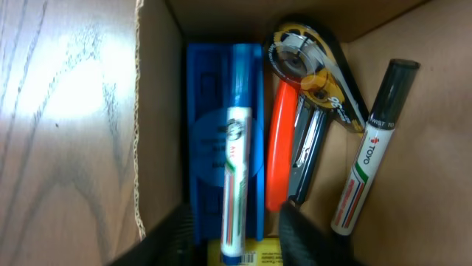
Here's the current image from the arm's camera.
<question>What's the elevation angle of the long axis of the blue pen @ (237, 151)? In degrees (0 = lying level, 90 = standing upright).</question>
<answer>1 degree.</answer>
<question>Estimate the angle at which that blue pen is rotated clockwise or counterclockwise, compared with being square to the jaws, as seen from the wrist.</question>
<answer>3 degrees clockwise.</answer>
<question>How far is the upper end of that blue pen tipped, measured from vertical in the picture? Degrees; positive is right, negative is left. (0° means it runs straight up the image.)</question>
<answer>3</answer>
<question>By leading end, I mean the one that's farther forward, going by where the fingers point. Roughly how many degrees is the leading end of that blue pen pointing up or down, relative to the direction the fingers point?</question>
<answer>68 degrees up.</answer>
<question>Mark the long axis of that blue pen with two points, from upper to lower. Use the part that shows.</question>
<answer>(242, 44) and (231, 265)</answer>
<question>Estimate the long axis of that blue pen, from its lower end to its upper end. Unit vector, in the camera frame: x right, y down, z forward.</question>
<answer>x=0.05, y=-1.00, z=-0.05</answer>
